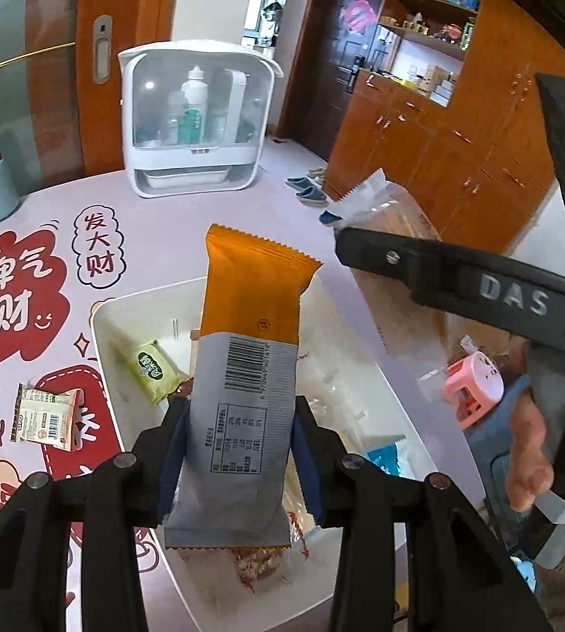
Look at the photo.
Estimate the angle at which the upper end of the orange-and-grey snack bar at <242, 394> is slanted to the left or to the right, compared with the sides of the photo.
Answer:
6 degrees right.
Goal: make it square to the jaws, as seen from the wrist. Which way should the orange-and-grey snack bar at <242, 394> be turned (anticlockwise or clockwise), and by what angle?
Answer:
Turn it 7 degrees anticlockwise.
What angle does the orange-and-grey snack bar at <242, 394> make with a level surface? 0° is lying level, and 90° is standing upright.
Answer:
19 degrees.
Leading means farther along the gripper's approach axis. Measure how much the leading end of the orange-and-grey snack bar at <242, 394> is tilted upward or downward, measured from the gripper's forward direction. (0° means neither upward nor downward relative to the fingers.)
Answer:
60 degrees up.
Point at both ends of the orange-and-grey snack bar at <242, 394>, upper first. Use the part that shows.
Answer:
<259, 228> and <222, 558>
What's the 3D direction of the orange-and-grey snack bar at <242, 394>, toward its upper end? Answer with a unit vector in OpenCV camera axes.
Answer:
(0.06, -0.95, 0.32)
